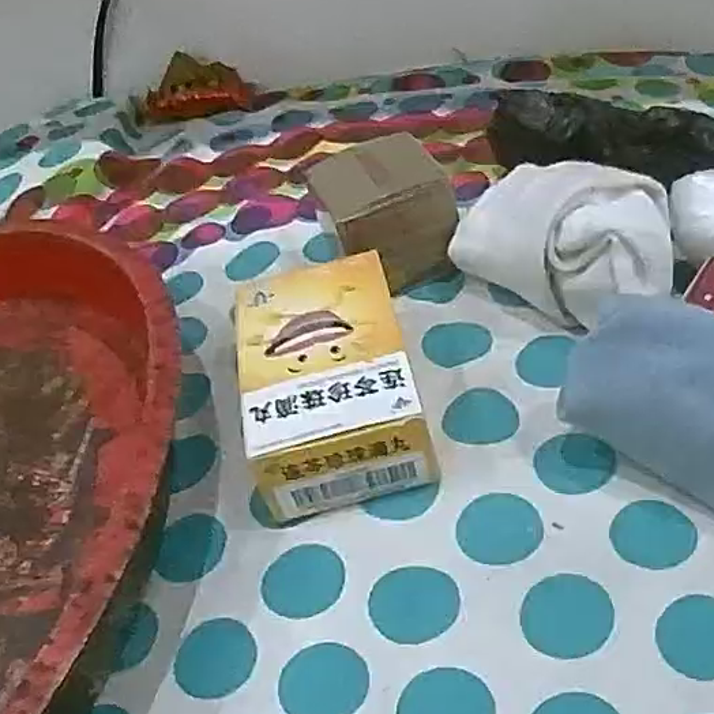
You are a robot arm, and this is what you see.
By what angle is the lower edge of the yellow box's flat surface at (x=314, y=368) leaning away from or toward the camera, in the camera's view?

toward the camera by 48 degrees

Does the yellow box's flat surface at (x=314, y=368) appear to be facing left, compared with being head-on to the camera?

yep

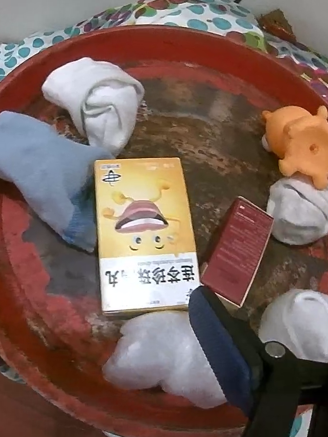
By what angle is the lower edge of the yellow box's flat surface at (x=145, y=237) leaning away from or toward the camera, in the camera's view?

toward the camera by 18 degrees

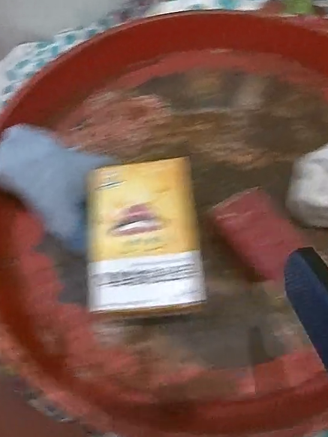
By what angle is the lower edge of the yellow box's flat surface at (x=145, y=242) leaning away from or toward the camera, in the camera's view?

toward the camera by 21 degrees

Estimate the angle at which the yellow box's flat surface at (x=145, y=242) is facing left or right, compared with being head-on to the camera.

left by 8 degrees

